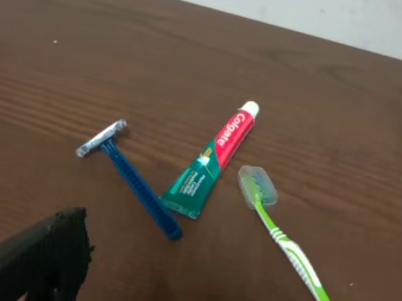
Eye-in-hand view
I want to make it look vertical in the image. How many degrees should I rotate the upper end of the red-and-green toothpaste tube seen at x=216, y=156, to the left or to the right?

turn it 36 degrees to the left

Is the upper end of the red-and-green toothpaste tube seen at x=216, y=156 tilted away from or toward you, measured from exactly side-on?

away from me

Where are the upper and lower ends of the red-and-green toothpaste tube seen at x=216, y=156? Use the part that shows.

x=255, y=103 and x=174, y=213

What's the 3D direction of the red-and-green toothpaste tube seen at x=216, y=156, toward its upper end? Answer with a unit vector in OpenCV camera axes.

x=0.50, y=-0.63, z=0.59

